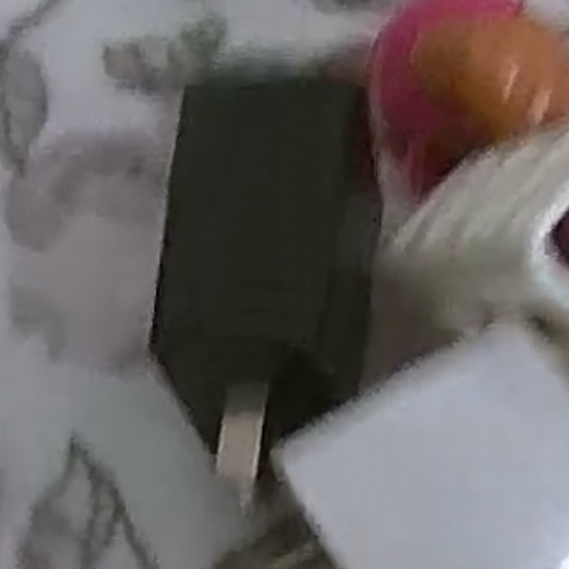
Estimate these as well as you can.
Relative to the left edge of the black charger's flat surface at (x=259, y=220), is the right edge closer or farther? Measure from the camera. Closer
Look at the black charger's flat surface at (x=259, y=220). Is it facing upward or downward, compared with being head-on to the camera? Upward
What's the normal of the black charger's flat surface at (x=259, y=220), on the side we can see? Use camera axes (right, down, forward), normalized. (-0.18, -0.49, -0.85)
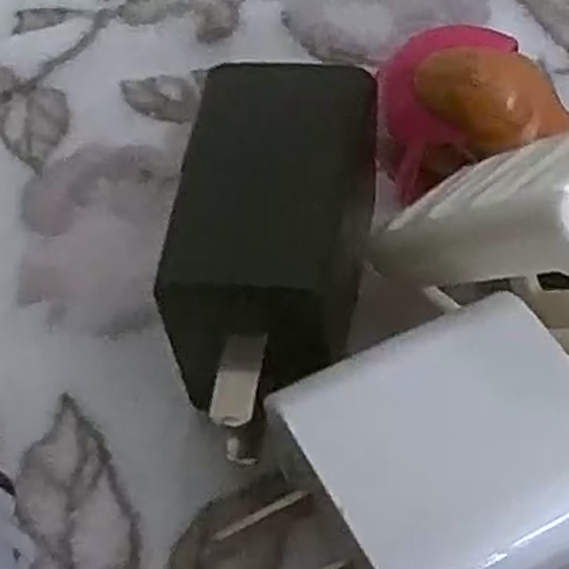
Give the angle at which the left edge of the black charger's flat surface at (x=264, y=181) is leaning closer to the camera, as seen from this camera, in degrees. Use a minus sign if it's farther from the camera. -8
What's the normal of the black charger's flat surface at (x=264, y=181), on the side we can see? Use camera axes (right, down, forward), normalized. (-0.08, -0.59, -0.80)
